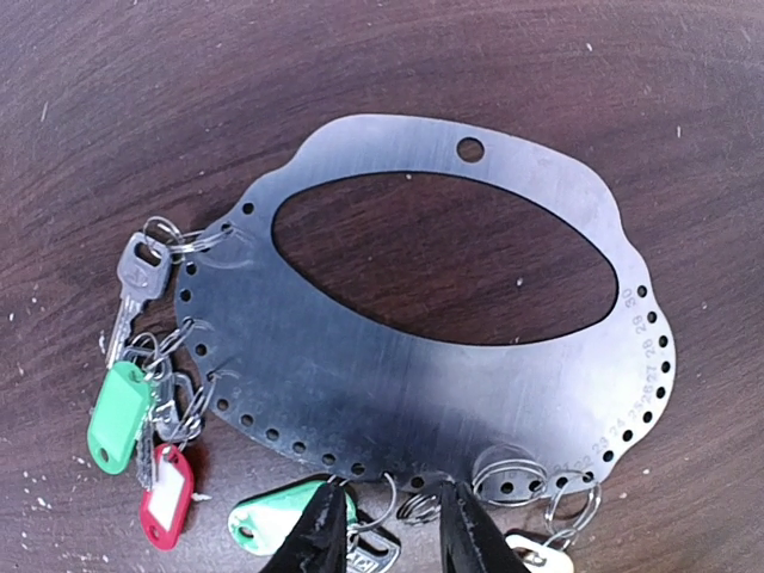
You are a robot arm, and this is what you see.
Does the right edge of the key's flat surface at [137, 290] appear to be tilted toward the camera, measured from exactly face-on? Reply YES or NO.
YES
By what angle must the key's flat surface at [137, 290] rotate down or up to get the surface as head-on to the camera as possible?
Turn it 2 degrees down.
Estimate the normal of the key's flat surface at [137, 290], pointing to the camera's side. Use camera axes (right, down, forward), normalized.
(-0.11, -0.03, -0.99)
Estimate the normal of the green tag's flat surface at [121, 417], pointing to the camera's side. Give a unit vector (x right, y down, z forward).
(-0.05, -0.05, -1.00)
